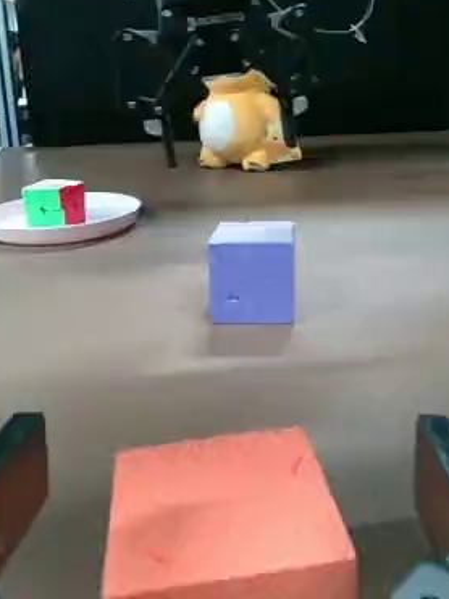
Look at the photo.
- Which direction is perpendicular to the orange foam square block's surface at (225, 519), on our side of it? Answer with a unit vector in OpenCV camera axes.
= x=-0.04, y=-0.93, z=-0.37
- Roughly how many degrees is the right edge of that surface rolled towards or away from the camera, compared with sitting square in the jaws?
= 1° towards
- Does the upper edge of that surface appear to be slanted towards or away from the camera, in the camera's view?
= away
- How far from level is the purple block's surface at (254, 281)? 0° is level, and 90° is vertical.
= 87°
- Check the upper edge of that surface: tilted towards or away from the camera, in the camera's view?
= towards
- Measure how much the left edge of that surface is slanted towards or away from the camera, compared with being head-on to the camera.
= 4° away
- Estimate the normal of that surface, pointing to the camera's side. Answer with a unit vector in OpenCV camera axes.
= x=-0.11, y=0.41, z=-0.91
